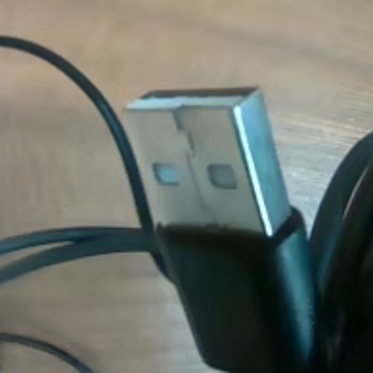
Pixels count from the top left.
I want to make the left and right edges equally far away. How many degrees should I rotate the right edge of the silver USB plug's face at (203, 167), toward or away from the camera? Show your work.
Normal (right, down, forward): [-0.57, 0.43, -0.70]
Result: Turn it away from the camera by 37 deg.

